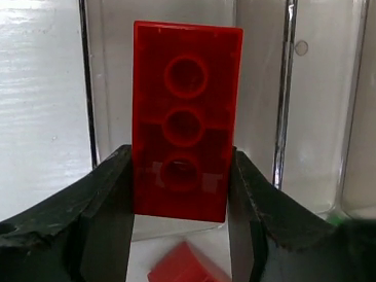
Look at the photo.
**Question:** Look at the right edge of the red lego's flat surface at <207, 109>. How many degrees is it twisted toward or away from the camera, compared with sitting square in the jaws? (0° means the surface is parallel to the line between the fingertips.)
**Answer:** 2° toward the camera.

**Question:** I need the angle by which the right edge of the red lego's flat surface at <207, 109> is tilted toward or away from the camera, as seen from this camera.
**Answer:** 2° toward the camera.

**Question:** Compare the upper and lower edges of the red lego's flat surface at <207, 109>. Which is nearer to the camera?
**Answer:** The upper edge.

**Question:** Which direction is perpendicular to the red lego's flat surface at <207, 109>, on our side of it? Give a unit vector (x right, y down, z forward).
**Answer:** x=-0.07, y=0.31, z=-0.95

